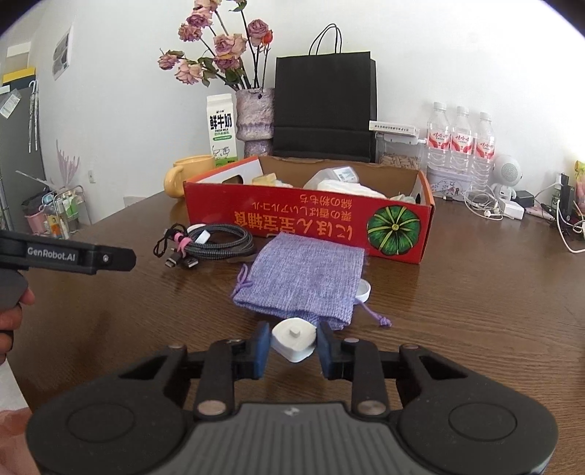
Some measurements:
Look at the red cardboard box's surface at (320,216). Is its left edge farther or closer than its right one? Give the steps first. Normal (right, down, forward): [-0.37, 0.44, -0.82]
Result: Farther
